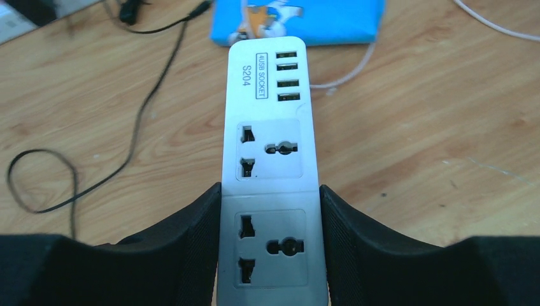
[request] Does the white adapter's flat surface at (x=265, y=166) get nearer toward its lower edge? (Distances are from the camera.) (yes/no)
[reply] Yes.
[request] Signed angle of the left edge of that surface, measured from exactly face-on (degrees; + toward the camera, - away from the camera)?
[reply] -6
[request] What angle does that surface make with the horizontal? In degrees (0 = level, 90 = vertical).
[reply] 6°.
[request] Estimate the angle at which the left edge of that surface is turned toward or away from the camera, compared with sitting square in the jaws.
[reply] Away by 3°.
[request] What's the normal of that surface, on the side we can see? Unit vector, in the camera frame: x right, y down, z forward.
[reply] x=-0.08, y=-0.39, z=-0.92
